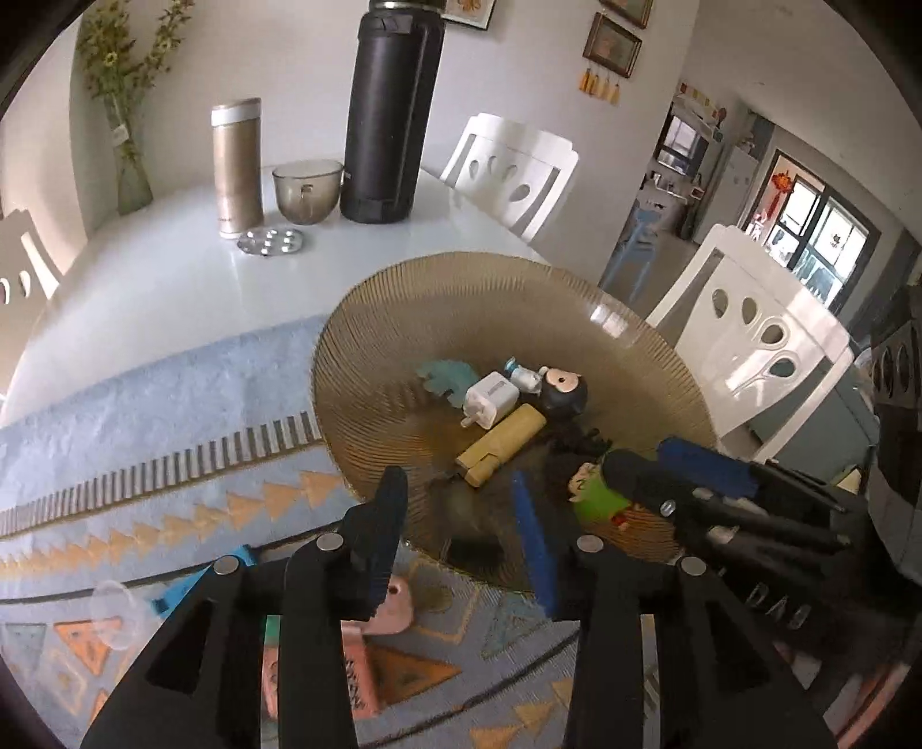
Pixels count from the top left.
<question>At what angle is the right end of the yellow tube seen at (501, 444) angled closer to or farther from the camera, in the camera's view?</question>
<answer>36 degrees farther from the camera</answer>
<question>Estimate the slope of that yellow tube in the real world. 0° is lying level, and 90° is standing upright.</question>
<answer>0 degrees</answer>
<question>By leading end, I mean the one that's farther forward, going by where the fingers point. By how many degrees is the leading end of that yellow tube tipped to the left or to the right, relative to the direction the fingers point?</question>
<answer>46 degrees to the right</answer>
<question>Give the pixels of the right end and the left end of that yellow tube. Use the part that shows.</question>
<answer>(539, 410) and (462, 478)</answer>
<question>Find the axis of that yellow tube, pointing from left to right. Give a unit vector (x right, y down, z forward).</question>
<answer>(0.68, -0.42, 0.60)</answer>
